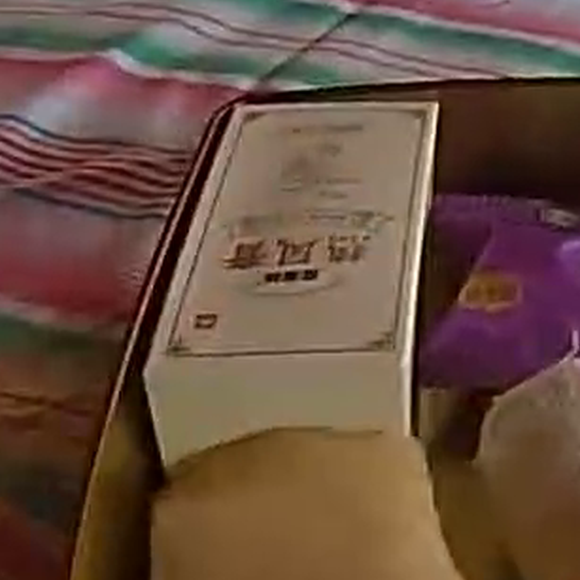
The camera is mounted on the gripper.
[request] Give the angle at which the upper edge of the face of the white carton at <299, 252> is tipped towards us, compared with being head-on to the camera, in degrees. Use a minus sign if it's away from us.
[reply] -53
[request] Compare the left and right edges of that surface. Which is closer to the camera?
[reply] Right.
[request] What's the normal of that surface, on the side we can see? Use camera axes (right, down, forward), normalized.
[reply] (-0.11, -0.78, -0.62)
